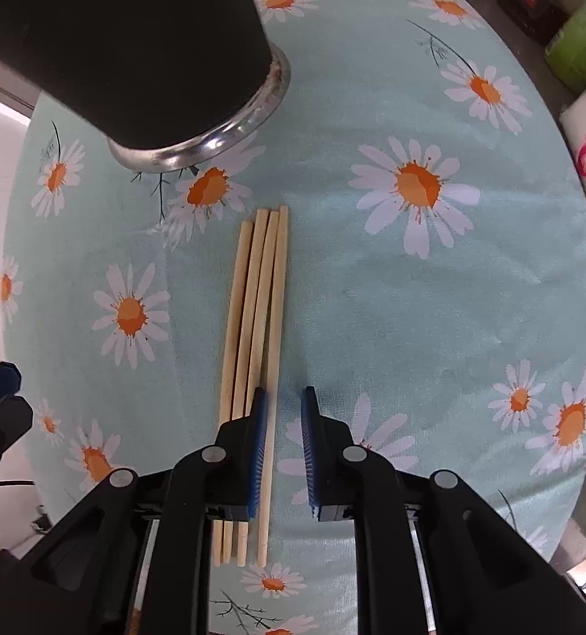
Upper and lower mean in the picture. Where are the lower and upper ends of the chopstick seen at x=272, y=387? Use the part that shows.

x=262, y=566 and x=283, y=204

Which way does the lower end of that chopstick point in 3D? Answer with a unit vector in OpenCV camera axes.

x=-0.06, y=1.00, z=0.03

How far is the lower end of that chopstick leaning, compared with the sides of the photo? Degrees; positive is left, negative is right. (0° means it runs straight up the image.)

3

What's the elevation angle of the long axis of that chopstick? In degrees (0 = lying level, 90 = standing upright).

1 deg.

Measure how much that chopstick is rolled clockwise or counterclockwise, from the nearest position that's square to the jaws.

Clockwise by 4 deg.

